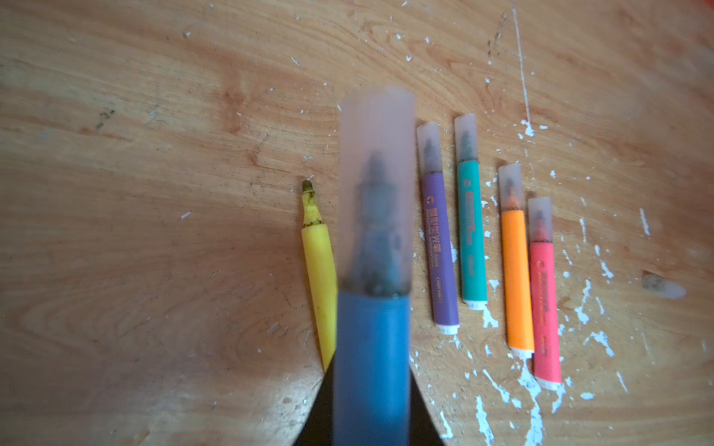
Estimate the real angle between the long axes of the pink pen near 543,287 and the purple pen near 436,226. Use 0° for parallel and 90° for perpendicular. 9°
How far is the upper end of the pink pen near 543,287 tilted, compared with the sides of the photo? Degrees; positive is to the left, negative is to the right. 4
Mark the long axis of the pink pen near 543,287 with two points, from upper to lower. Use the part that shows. 536,197 and 551,390
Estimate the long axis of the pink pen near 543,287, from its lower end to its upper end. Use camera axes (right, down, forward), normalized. (0.10, -0.97, 0.21)
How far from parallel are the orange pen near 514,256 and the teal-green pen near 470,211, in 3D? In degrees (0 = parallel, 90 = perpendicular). 2°
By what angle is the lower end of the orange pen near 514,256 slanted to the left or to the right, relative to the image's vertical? 4° to the right
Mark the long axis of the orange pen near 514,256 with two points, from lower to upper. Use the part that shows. 521,359 and 508,164
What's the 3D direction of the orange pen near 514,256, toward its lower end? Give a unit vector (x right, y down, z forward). (-0.05, 0.98, -0.18)
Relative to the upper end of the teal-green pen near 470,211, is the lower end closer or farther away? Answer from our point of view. closer
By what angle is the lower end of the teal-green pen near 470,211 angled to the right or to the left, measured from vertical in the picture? 3° to the right
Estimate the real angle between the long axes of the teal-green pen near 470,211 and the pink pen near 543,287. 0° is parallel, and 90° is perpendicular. 5°
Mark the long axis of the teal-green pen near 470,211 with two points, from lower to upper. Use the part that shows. 474,309 and 465,114
